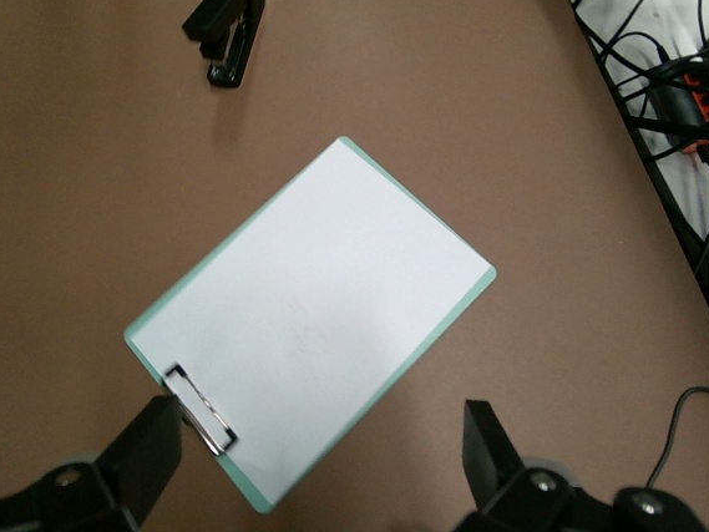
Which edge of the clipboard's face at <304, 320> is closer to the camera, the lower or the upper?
The lower edge
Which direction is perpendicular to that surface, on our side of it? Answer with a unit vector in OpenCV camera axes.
(-0.09, -0.26, -0.96)
